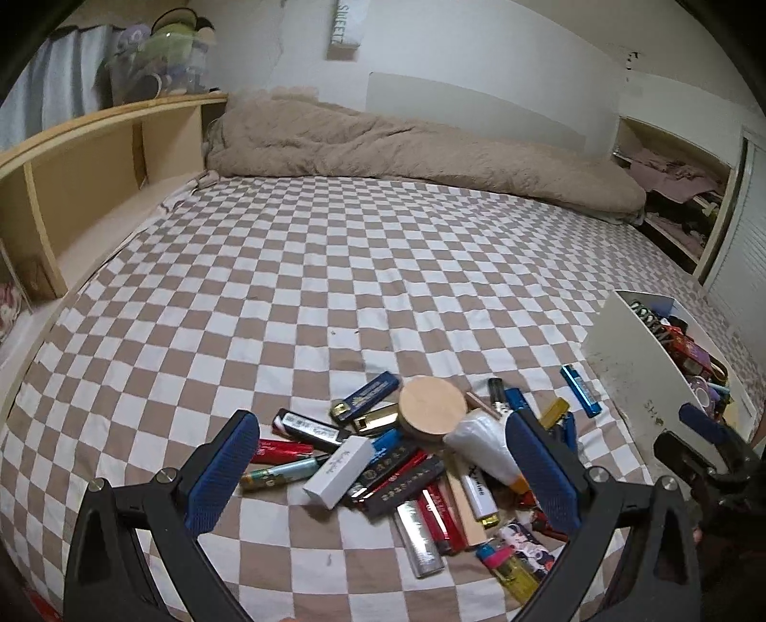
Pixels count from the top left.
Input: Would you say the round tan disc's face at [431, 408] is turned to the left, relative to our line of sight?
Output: No.
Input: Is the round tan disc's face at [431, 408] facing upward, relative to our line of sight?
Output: Yes.
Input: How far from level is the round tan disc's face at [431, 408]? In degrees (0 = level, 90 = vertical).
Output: 1°.
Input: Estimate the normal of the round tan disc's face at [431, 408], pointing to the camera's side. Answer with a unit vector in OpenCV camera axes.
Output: [0.12, -0.76, -0.64]
